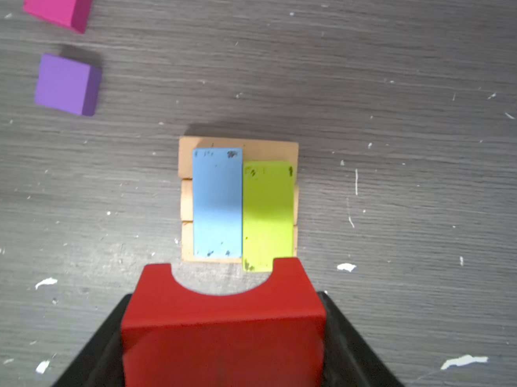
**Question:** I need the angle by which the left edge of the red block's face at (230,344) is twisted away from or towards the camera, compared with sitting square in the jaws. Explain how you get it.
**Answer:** Normal (right, down, forward): (0.15, 0.34, -0.93)
Line between the fingertips: (0.99, -0.01, 0.11)
Result: 2 degrees towards

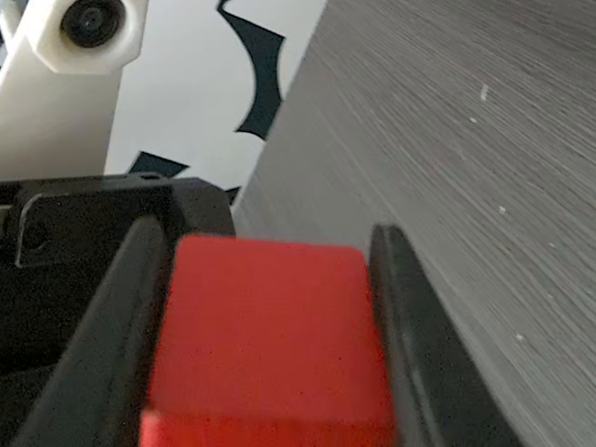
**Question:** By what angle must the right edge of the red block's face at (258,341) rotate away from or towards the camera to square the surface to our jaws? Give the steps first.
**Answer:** Normal (right, down, forward): (0.07, -0.79, -0.61)
Line between the fingertips: (1.00, -0.01, 0.03)
Result: Turn it 3 degrees towards the camera

